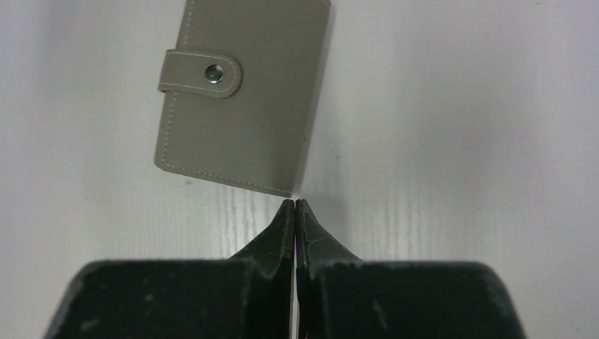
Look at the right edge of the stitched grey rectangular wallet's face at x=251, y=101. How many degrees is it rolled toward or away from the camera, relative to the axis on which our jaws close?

toward by 1 degree

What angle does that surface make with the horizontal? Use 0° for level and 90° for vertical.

7 degrees

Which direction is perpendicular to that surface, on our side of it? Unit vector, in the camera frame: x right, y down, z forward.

x=-0.01, y=0.04, z=-1.00

